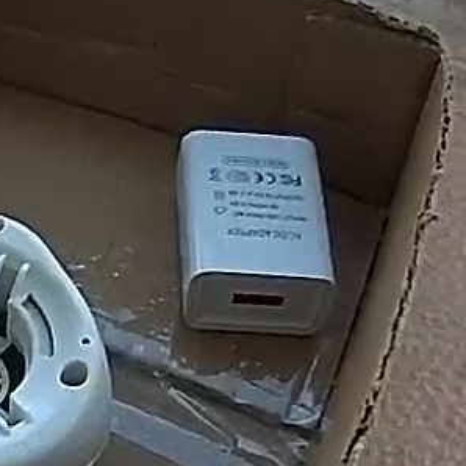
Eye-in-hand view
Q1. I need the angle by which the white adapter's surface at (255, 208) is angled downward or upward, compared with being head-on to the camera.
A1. Upward by 41°

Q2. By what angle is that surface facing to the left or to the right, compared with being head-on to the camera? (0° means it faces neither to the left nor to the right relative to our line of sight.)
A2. To the right by 11°

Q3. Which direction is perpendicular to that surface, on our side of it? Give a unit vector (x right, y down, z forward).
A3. x=0.12, y=-0.63, z=-0.77

